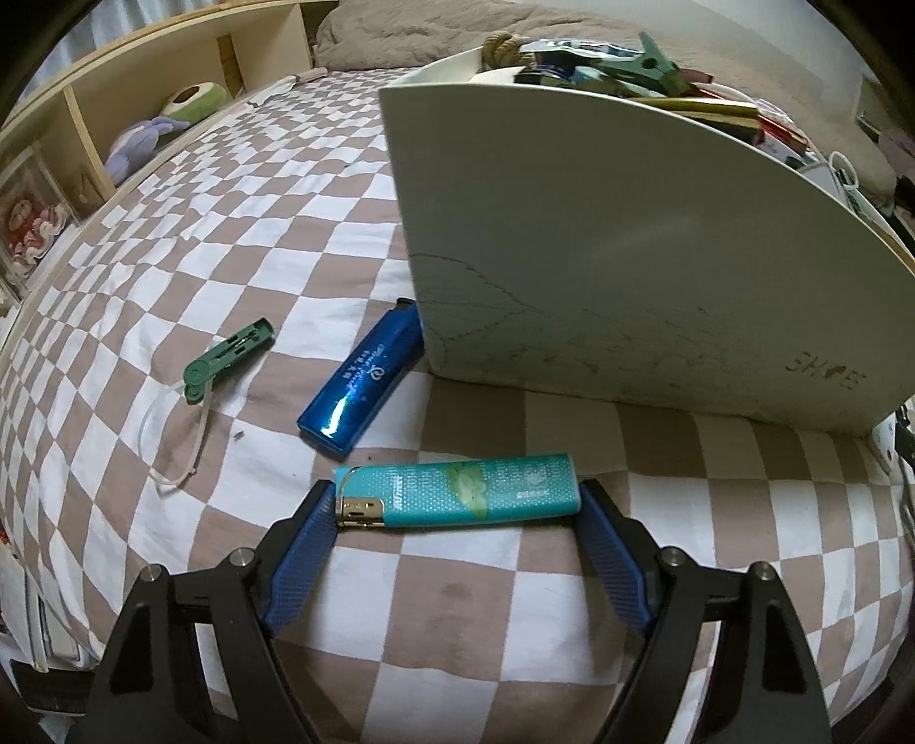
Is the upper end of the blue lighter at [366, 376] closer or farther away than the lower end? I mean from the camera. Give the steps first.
Ends: upper [420, 307]; lower [315, 447]
Axis, lower to upper (right, down, forward): [0.43, -0.72, 0.55]
Result: Farther away.

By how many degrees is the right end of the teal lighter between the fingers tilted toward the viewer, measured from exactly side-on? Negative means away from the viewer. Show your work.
Ends: right [578, 483]; left [335, 497]
Axis, left to right (right, down, forward): [1.00, -0.07, -0.01]
Result: 2

